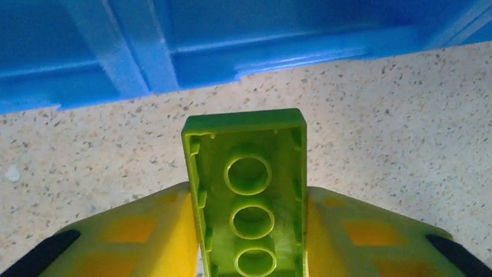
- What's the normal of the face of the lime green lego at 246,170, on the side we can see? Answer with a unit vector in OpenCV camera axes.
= [0.00, 0.42, -0.91]
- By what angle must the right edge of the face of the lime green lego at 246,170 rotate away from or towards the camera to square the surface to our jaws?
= Turn it 1° towards the camera.
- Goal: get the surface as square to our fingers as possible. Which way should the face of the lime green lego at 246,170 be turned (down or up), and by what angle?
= Turn it 11° down.
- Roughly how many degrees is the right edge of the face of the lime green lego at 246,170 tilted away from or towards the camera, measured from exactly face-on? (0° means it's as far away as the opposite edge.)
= 0°.
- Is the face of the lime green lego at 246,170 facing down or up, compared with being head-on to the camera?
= Down.
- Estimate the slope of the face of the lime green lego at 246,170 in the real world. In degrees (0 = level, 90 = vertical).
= 13°.
